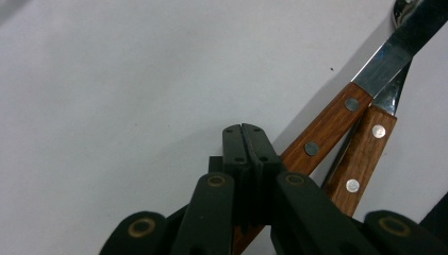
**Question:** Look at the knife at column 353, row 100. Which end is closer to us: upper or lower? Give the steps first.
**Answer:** Ends: lower column 289, row 170; upper column 446, row 0
Axis, upper to lower (right, down, forward): x=-0.70, y=0.71, z=-0.11
Result: lower

